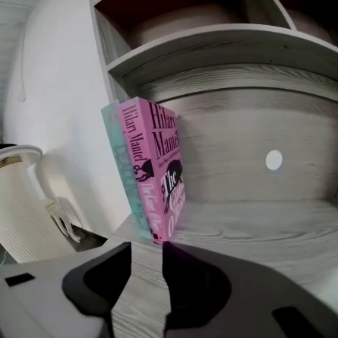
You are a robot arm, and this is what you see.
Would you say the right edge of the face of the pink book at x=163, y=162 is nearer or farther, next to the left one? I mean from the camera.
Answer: Farther
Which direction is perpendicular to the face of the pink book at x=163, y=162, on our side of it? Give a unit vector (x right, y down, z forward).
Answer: [0.94, -0.04, -0.33]
